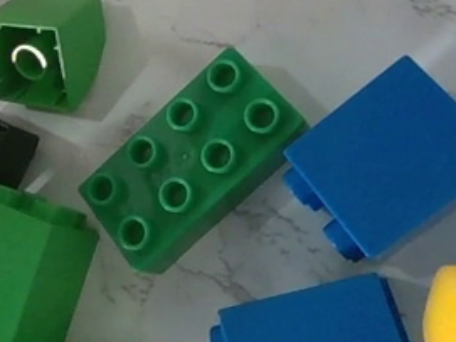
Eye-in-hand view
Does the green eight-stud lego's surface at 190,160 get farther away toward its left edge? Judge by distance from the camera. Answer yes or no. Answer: yes
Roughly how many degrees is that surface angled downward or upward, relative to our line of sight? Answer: 9° upward
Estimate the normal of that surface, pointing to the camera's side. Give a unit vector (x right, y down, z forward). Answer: [-0.25, -0.14, -0.96]
